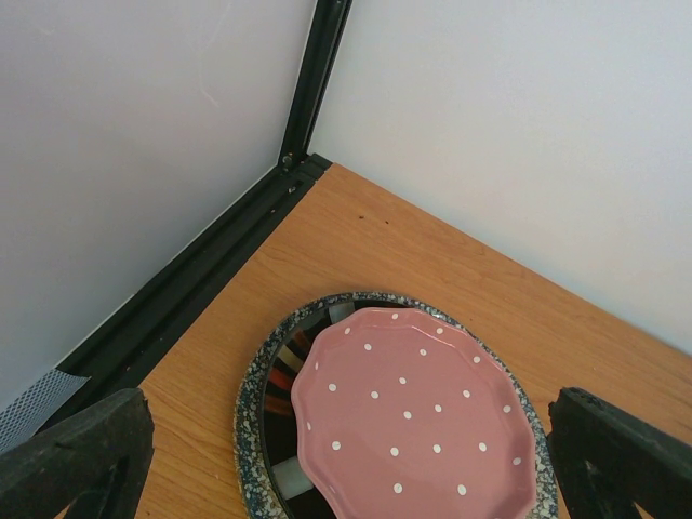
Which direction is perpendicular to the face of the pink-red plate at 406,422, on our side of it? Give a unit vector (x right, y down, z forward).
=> [0.28, -0.63, -0.72]
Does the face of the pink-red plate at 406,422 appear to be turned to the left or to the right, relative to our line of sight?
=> To the right
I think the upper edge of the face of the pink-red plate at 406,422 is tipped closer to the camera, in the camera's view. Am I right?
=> Nope
